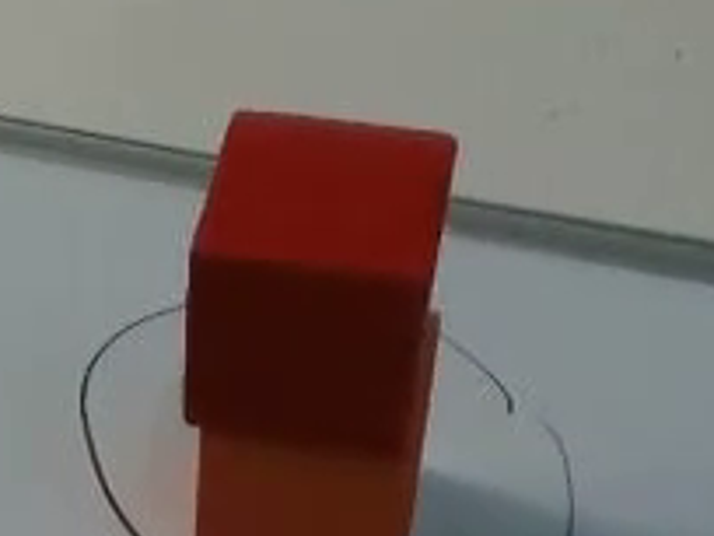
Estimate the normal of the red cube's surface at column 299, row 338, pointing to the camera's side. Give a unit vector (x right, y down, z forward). x=-0.11, y=0.64, z=-0.76
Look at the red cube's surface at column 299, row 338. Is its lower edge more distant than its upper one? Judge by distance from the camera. Yep.
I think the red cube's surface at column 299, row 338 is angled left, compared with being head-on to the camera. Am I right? Yep.
